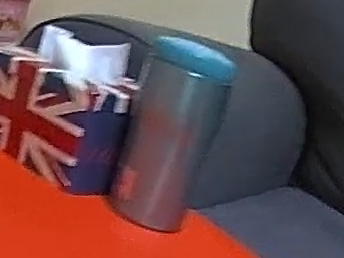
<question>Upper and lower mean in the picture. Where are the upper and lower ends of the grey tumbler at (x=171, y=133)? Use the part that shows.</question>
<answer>(x=202, y=44) and (x=138, y=223)</answer>
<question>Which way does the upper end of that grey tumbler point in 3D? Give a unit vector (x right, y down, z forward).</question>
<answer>(0.36, -0.92, -0.19)</answer>
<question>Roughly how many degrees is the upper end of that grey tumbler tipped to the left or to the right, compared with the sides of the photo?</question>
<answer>20 degrees to the right</answer>
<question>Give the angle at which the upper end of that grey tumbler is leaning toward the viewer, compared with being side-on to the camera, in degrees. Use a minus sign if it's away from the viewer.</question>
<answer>12</answer>
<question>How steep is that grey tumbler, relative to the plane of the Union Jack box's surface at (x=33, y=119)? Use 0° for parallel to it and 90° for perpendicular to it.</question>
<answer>3 degrees</answer>
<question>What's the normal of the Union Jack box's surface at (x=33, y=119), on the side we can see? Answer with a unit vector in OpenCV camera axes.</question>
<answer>(-0.65, -0.04, -0.76)</answer>
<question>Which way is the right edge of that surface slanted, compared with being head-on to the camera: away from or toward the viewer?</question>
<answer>toward the viewer</answer>
